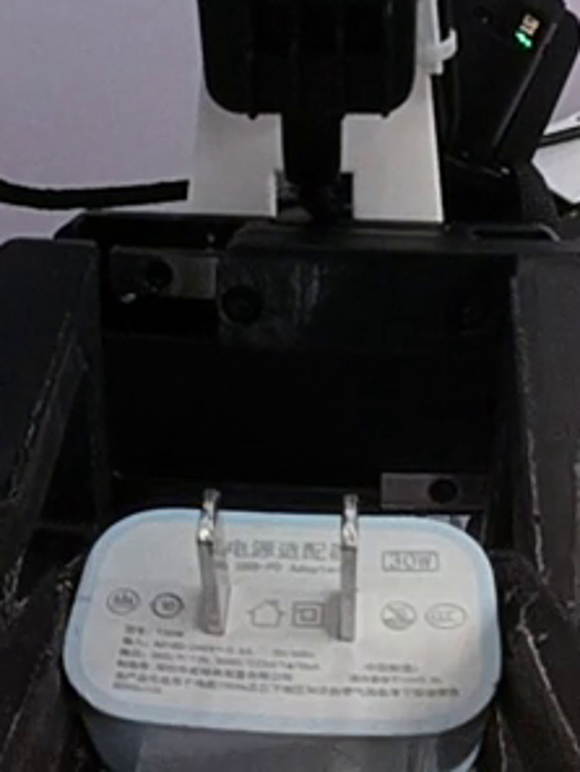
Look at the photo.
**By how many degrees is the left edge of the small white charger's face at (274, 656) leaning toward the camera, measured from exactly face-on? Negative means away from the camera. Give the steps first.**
Normal (right, down, forward): x=0.01, y=-0.70, z=-0.72
Result: 0

